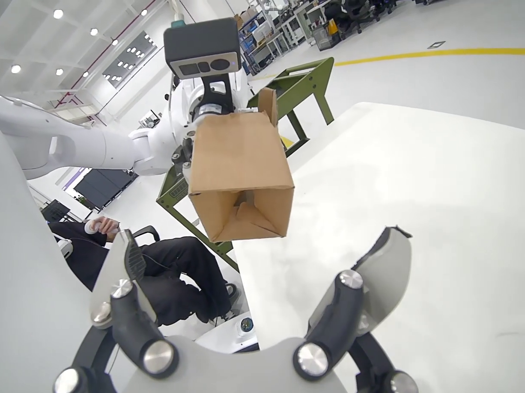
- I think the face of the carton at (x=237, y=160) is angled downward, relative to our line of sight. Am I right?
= no
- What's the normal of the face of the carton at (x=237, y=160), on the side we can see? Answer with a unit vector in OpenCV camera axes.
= (0.07, -0.66, -0.75)
